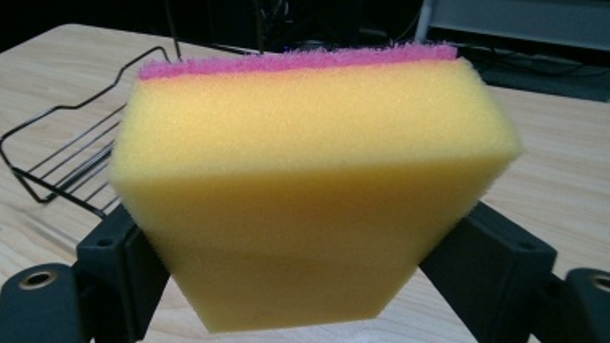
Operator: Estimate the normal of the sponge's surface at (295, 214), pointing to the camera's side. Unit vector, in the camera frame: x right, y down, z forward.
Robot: [0.12, 0.79, -0.60]
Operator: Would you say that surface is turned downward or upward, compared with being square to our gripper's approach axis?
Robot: down
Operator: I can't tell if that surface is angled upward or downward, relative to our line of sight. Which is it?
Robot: down
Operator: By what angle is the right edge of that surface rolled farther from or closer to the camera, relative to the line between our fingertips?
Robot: farther by 3 degrees
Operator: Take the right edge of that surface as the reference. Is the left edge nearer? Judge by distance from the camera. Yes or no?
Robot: yes
